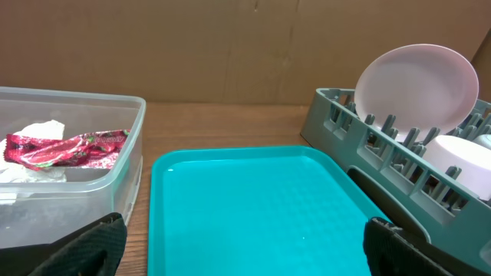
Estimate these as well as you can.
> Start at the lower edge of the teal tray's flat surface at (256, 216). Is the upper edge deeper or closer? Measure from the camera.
deeper
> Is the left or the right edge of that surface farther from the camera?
right
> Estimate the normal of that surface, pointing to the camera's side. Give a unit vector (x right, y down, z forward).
(0.15, -0.86, -0.49)
